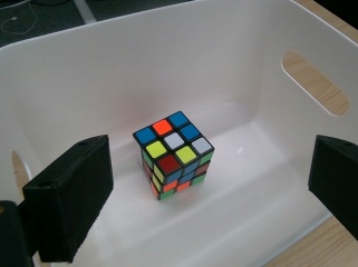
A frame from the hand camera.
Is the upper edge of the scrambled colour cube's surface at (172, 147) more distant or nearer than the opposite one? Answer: More distant.
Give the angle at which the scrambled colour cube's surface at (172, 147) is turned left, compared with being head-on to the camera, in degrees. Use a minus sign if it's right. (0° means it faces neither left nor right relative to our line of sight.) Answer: -3
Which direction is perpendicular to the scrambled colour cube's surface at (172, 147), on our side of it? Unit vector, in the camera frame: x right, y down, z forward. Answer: x=0.08, y=-0.55, z=-0.83
